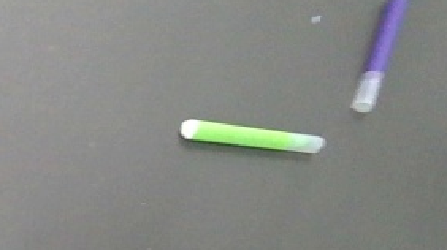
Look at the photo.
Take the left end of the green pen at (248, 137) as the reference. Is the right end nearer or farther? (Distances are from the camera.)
Farther

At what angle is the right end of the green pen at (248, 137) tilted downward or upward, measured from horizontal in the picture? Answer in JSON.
{"direction": "down", "degrees": 7}

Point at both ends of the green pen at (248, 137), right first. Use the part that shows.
(323, 145) and (180, 129)

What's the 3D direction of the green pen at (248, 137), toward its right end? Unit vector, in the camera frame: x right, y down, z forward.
[0.80, 0.14, 0.59]

